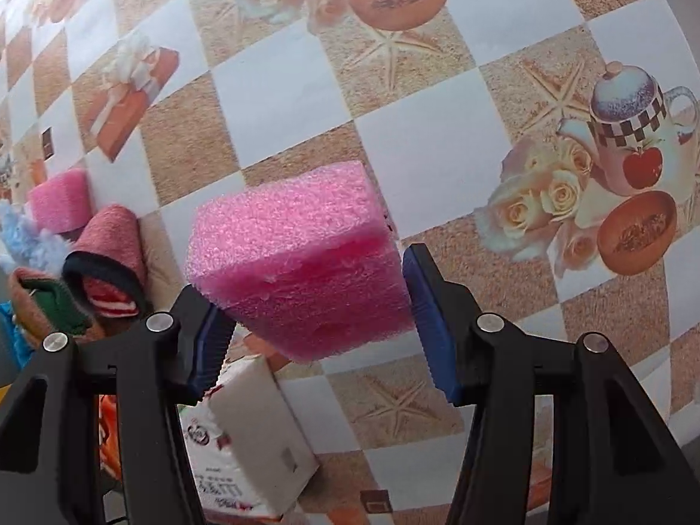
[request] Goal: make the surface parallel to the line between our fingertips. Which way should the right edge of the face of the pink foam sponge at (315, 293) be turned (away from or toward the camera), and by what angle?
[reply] turn it 12 degrees toward the camera
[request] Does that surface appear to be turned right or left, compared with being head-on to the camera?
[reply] right
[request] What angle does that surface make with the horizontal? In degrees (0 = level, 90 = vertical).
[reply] 47 degrees
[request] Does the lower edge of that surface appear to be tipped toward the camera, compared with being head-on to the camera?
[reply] no
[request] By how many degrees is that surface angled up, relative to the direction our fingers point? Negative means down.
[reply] -23
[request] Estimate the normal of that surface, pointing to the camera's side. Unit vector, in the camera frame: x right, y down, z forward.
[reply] x=0.25, y=0.79, z=-0.56
